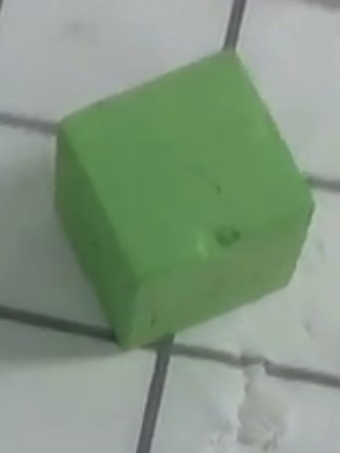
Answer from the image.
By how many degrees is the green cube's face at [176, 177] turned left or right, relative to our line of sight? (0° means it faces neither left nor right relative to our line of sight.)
5 degrees right
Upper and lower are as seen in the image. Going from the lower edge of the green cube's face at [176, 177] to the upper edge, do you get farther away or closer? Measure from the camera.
Farther away
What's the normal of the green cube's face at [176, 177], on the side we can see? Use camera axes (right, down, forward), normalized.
(0.08, -0.38, -0.92)
